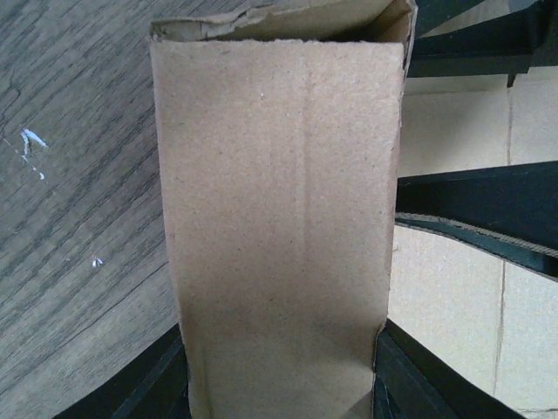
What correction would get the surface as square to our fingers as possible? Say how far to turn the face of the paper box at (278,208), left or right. Turn it left by 5 deg.
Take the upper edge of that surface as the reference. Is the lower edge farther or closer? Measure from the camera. Farther.
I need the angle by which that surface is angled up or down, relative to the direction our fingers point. Up by 13 deg.
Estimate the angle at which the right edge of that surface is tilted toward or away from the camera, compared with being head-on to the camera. Away from the camera by 4 deg.
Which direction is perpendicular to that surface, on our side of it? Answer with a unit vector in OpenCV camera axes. (0.07, 0.19, -0.98)
